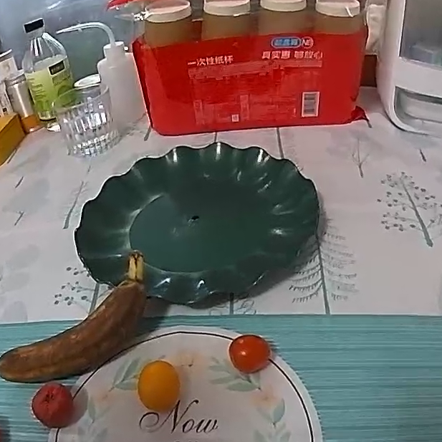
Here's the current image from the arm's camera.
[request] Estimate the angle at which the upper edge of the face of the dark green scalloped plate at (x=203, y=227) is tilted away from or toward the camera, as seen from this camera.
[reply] 48° away
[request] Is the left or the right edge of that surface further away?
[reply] left
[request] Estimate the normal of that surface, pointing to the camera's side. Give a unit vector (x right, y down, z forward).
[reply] [-0.13, -0.75, -0.65]
